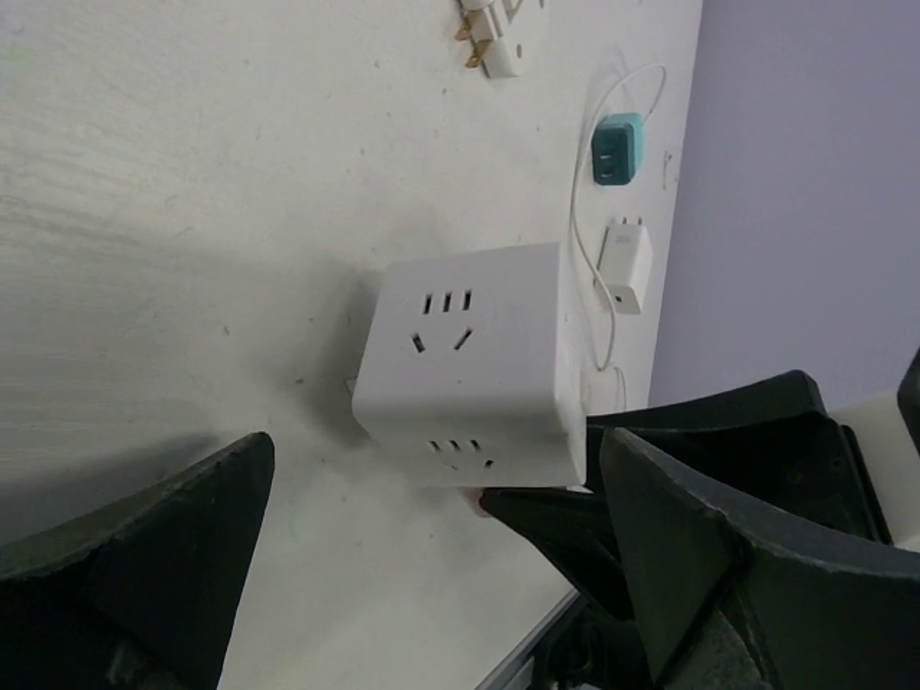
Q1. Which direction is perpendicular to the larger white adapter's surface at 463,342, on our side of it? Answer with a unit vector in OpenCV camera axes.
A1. (-0.27, -0.53, -0.80)

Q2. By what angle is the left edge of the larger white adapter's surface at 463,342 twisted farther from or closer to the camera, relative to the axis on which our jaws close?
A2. 16 deg farther

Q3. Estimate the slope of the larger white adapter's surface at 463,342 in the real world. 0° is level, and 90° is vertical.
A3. 85 deg

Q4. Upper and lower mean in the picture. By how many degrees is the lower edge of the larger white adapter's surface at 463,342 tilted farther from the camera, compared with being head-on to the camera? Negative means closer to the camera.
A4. -34

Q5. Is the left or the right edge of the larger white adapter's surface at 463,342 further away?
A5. Left

